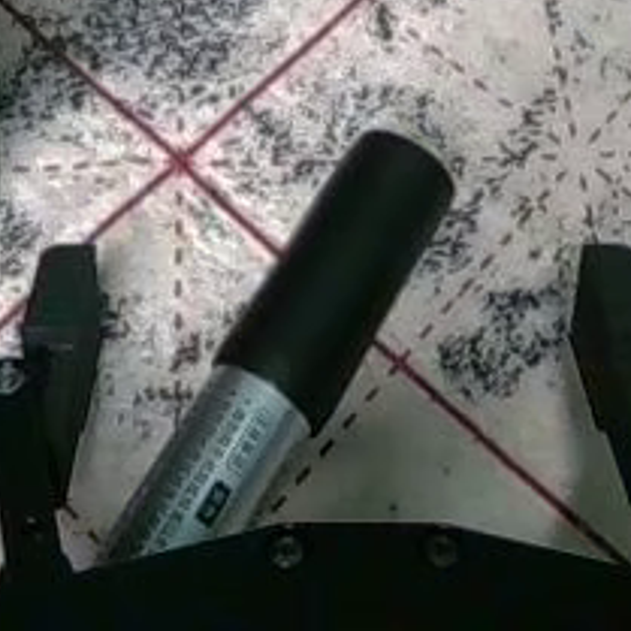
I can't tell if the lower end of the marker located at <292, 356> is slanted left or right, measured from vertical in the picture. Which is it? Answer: Left.
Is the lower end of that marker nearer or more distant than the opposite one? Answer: Nearer.
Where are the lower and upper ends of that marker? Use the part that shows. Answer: <144, 587> and <424, 149>
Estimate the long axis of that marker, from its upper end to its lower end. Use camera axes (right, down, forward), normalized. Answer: (-0.52, 0.77, -0.36)
